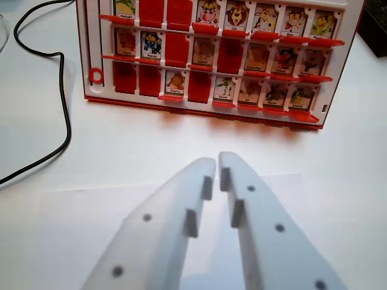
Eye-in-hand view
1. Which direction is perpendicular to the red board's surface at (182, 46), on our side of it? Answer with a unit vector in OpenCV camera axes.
[-0.08, 0.41, -0.91]
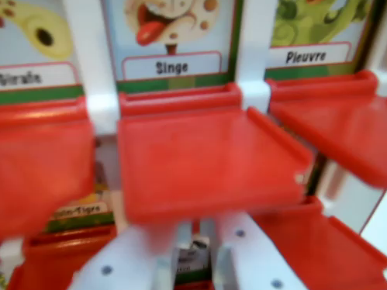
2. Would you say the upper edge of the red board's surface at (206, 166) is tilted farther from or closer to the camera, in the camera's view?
farther
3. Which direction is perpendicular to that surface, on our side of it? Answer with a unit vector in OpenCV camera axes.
[-0.01, -0.85, -0.53]
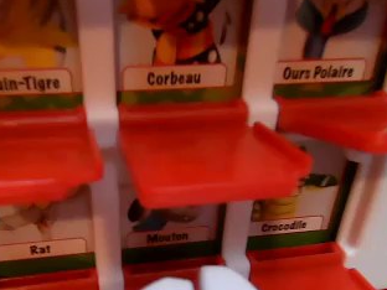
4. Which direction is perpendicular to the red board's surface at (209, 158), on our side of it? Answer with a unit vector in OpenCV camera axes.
[0.03, -0.96, -0.27]
